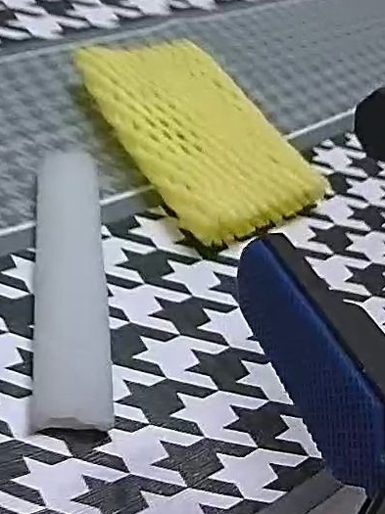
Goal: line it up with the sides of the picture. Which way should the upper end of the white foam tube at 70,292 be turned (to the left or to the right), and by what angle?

turn it to the right by 3 deg

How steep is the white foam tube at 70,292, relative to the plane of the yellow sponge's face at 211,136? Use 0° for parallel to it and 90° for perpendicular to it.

1 deg

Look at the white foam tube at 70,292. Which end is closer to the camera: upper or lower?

the lower end

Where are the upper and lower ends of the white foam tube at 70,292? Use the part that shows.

62,151 and 75,432

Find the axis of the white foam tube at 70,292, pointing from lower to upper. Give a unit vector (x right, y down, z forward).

[-0.19, -0.80, 0.57]

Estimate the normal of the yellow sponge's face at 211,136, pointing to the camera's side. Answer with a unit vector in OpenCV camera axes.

[0.29, -0.61, -0.74]

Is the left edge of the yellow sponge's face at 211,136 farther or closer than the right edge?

closer

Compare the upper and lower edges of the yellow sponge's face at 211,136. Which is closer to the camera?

the lower edge

